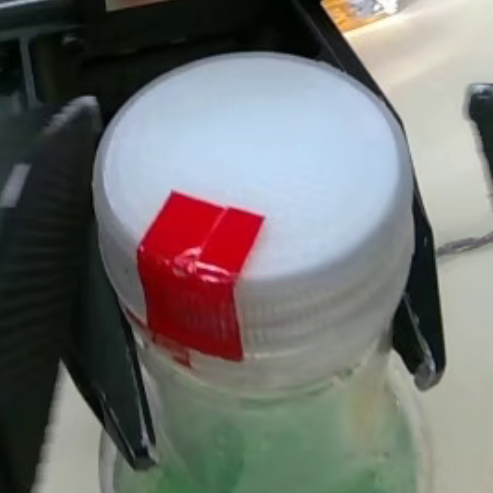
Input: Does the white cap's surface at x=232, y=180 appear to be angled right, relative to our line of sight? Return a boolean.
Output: false
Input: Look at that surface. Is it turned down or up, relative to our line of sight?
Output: up
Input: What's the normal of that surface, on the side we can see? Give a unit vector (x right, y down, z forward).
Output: (-0.12, -0.64, -0.76)
